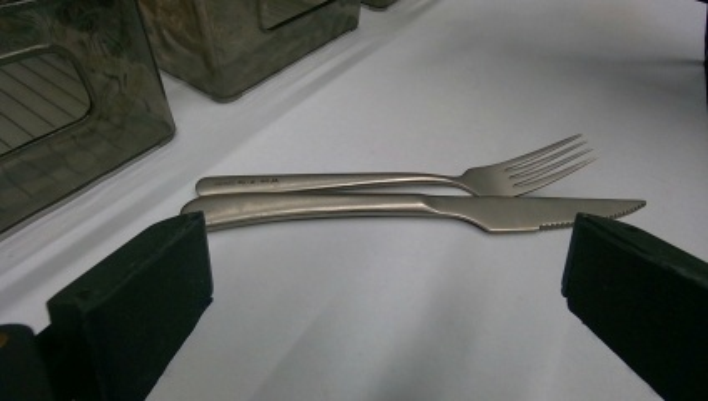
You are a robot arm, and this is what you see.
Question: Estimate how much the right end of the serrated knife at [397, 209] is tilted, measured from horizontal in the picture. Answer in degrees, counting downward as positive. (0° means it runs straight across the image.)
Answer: 1

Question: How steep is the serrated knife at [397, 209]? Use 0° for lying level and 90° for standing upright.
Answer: 0°

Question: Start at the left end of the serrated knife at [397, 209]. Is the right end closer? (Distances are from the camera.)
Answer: no

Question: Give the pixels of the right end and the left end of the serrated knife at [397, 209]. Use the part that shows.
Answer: [645, 213] and [182, 205]

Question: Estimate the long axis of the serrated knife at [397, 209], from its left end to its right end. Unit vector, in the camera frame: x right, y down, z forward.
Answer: (0.99, 0.02, 0.10)

